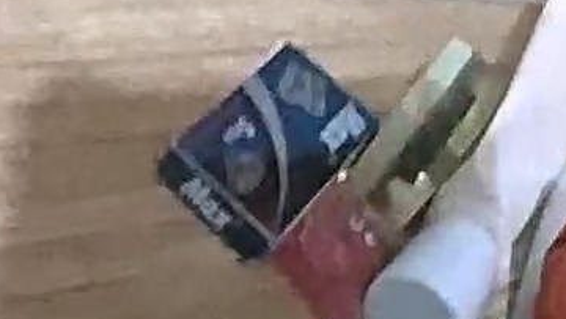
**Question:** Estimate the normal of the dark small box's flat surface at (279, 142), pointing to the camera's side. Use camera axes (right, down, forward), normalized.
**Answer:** [0.45, -0.58, -0.68]

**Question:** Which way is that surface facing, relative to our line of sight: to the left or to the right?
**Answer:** right

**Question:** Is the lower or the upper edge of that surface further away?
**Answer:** upper

